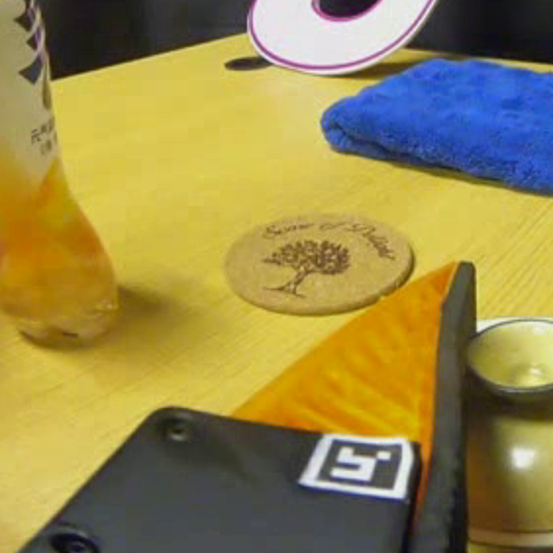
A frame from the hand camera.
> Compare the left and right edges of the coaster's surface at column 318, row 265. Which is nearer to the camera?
right
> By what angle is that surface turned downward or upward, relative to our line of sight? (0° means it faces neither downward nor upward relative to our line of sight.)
54° up
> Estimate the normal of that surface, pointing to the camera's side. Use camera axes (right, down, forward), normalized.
x=-0.16, y=-0.79, z=-0.60
